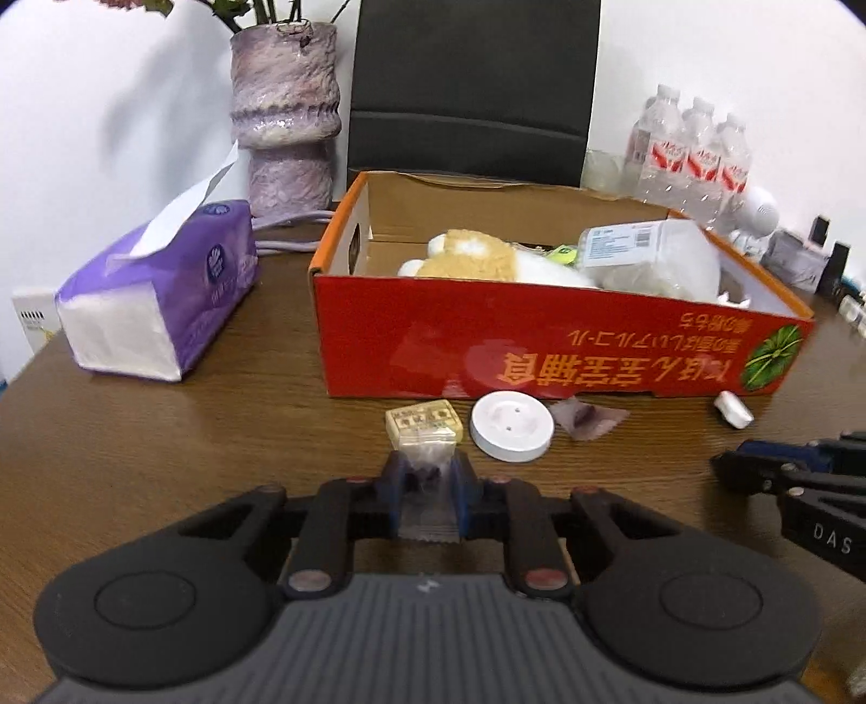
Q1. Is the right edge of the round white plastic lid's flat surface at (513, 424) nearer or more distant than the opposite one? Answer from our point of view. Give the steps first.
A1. Normal (right, down, forward): [0.07, -0.78, -0.63]
Result: more distant

